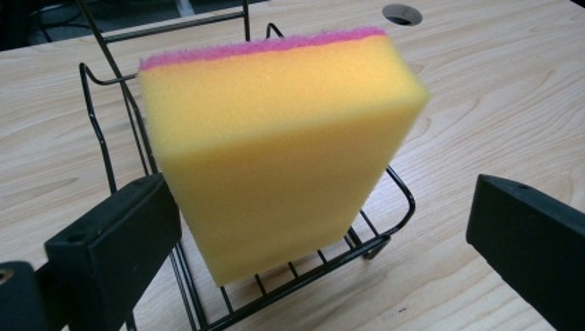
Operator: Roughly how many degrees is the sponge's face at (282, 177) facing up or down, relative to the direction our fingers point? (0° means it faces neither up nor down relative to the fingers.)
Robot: Down by 39°
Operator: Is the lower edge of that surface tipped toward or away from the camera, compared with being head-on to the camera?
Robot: Away
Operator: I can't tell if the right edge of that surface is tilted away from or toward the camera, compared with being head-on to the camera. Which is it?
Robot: Away
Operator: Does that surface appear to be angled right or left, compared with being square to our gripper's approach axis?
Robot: Right
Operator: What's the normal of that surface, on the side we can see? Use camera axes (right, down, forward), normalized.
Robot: x=0.33, y=0.78, z=-0.53
